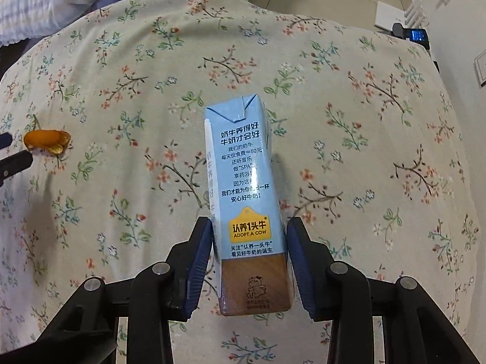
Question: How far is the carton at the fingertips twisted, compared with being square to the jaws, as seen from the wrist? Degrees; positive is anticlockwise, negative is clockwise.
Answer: 10

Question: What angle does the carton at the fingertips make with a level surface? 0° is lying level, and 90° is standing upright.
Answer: 5°

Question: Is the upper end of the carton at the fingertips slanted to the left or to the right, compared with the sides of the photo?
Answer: left

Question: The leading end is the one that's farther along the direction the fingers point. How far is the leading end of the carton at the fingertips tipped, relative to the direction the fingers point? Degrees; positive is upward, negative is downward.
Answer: 54

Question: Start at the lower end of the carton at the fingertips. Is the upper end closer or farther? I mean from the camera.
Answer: farther

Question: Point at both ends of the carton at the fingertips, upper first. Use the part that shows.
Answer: (230, 96) and (261, 315)

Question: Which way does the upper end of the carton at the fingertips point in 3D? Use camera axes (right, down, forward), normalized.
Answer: [-0.13, -0.95, 0.28]

